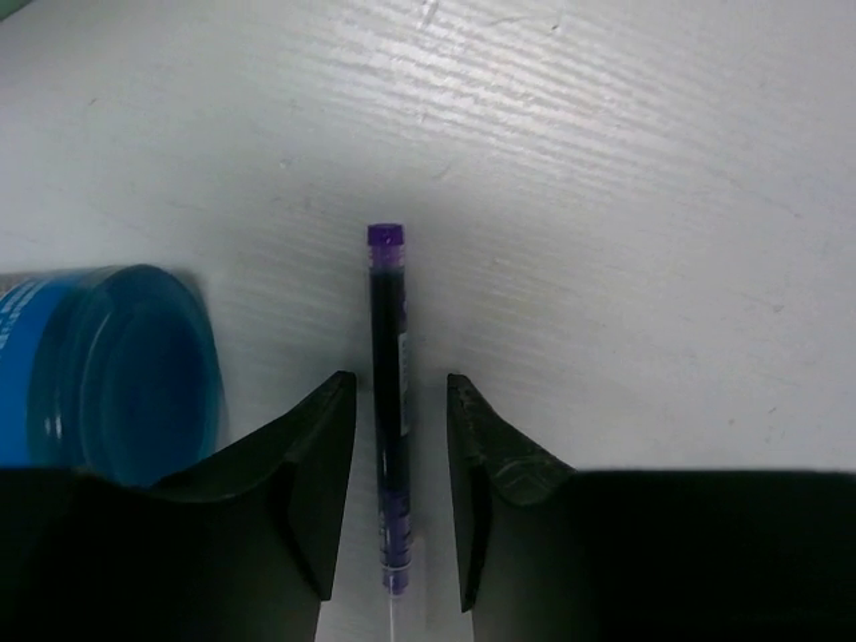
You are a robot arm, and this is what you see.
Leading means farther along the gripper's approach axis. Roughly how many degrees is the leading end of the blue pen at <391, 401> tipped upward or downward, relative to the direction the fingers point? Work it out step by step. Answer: Ends: upper <385, 224>; lower <397, 595>
Axis, lower to upper (right, down, forward): [-0.01, -0.97, -0.26]
Fingers: [0.00, -0.77, 0.64]
Result: 55 degrees upward
